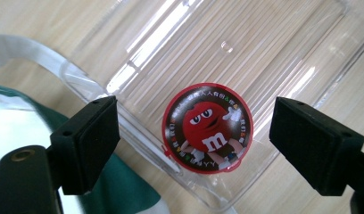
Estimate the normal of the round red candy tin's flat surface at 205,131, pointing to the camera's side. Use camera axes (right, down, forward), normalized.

(-0.03, -0.09, -1.00)

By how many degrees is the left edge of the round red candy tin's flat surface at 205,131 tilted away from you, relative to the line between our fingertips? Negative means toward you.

2

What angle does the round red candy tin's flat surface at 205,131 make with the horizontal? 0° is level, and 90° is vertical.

3°

